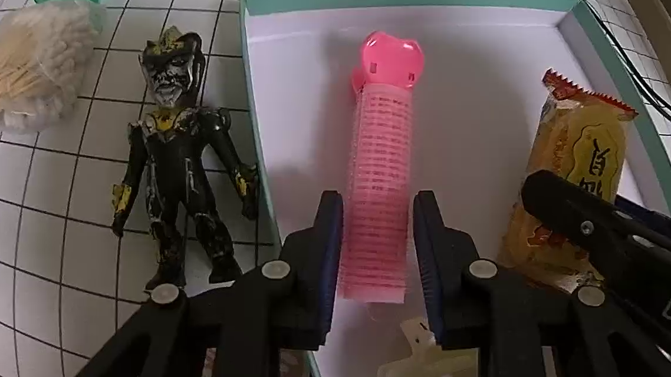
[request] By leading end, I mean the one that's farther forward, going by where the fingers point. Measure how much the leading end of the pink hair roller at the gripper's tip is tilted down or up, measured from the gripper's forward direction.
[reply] 50° up
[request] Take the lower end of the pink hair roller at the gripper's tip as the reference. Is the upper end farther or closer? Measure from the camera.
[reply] farther
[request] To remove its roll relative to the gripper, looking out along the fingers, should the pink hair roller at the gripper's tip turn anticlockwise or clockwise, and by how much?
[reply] turn it 6° anticlockwise
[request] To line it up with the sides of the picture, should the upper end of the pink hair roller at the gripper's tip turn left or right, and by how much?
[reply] turn it 4° left
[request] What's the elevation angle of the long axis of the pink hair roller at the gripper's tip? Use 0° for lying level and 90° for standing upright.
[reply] 5°
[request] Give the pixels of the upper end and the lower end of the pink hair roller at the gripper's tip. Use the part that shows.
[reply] (389, 32) and (368, 303)
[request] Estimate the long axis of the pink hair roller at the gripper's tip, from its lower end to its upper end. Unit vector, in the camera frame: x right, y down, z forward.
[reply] [0.11, -0.97, 0.20]
